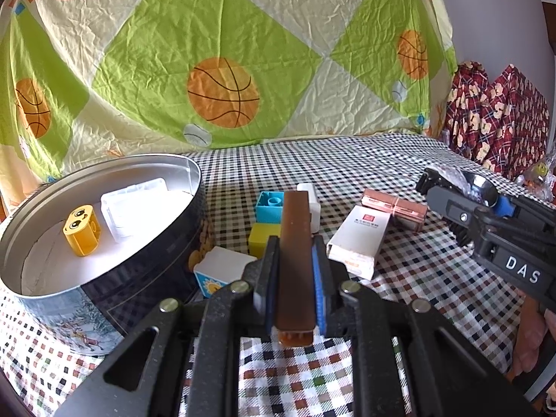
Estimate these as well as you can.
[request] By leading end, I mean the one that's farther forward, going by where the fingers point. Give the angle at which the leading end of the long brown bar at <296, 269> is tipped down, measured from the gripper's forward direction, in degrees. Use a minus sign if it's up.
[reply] -21
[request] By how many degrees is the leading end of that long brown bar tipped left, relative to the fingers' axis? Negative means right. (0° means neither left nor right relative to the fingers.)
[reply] -1
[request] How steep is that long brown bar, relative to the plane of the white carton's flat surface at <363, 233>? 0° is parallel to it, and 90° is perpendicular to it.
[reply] 11 degrees
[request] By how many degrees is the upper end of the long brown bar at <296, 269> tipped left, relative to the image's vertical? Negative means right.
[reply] 0
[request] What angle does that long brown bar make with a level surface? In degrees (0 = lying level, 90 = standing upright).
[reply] 11 degrees
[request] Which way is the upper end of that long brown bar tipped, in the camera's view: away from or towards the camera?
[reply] away from the camera
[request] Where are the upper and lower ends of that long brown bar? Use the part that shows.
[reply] <296, 191> and <296, 346>
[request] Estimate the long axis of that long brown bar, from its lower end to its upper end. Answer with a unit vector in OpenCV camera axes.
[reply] (0.06, -0.68, 0.73)
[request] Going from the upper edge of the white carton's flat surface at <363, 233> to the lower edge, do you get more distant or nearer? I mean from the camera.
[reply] nearer
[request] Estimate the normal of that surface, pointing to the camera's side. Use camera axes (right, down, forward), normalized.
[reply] (-0.01, -0.85, -0.53)
